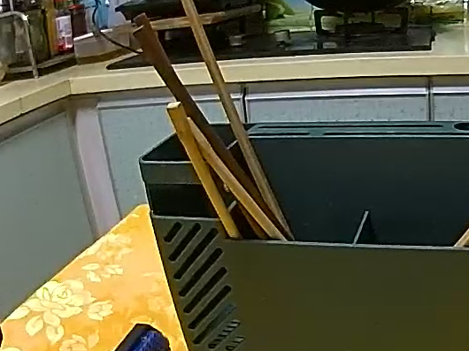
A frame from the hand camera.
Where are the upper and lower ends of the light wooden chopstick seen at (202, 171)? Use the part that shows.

(170, 102) and (237, 240)

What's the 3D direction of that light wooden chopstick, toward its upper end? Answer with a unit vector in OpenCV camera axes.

x=-0.35, y=-0.77, z=-0.54

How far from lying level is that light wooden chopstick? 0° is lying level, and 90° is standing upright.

71 deg

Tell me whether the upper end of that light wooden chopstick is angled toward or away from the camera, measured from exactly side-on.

Toward

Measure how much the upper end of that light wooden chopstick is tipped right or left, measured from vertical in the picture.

26 deg left

